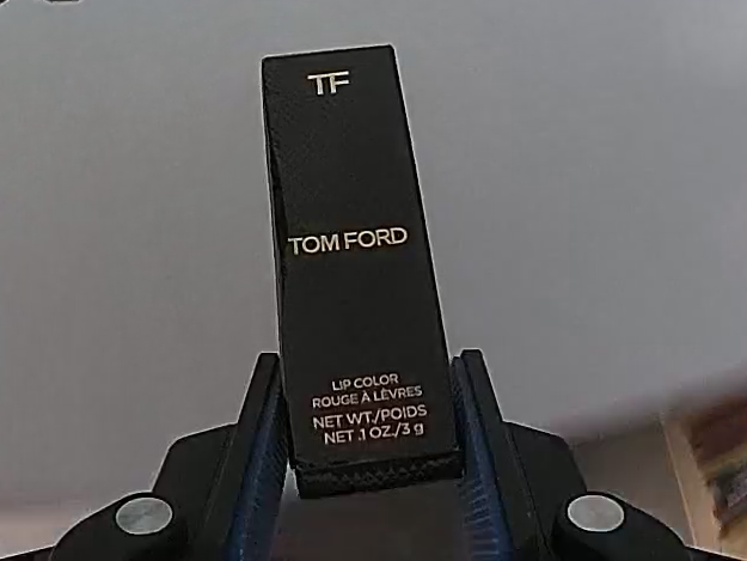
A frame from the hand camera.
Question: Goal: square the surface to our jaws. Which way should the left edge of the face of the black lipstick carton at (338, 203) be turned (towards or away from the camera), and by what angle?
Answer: Turn it towards the camera by 2°.

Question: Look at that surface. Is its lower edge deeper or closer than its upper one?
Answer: Closer.

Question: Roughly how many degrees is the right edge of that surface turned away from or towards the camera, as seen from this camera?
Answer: Towards by 4°.

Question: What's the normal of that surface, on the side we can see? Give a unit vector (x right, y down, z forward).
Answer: [-0.02, -0.30, -0.95]

